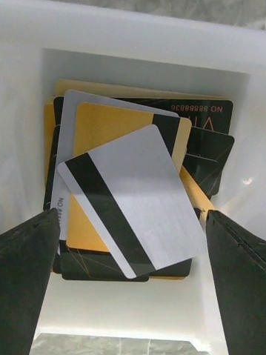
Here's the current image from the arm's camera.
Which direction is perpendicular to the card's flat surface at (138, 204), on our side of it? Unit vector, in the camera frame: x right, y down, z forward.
[0.05, 0.42, -0.91]
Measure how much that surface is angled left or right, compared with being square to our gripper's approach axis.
5° right
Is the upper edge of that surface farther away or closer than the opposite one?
Closer
